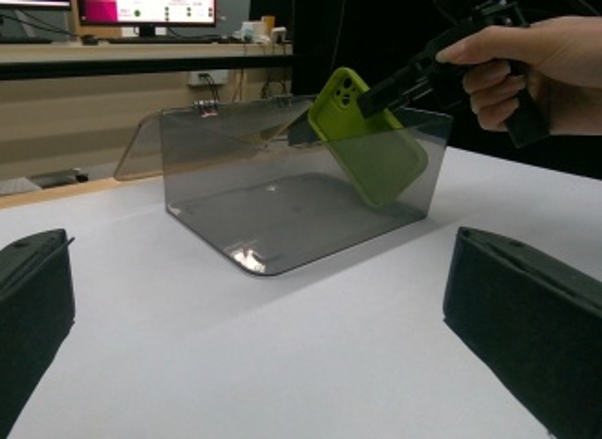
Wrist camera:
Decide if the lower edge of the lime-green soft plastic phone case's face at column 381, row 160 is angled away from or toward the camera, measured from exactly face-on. Away.
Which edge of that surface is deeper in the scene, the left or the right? Right.
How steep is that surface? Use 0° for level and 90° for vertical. 90°.
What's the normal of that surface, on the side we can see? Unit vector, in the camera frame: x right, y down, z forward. x=0.70, y=0.36, z=-0.62
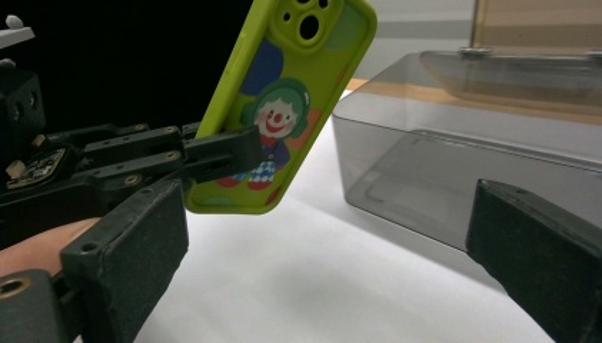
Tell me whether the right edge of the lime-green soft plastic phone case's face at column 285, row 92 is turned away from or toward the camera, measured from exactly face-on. Away.
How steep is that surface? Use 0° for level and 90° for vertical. 79°.
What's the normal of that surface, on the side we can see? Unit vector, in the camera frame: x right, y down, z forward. x=0.52, y=0.58, z=-0.63
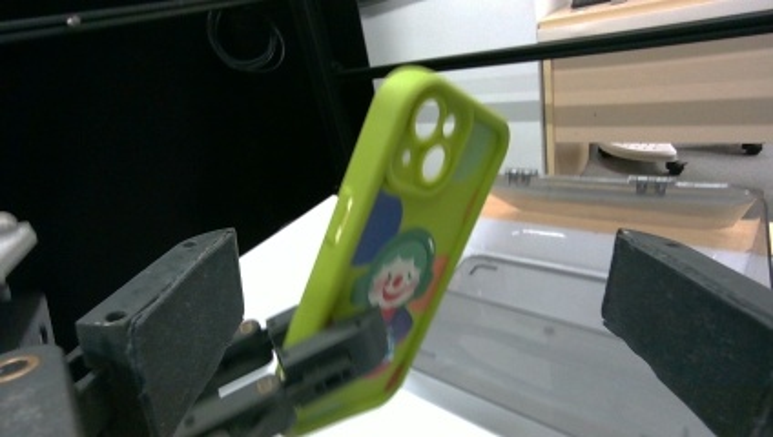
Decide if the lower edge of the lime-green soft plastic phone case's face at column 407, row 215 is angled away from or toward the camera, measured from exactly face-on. Away.
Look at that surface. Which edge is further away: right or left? Right.
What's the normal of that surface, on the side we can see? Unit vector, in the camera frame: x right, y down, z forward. x=0.65, y=0.42, z=-0.64
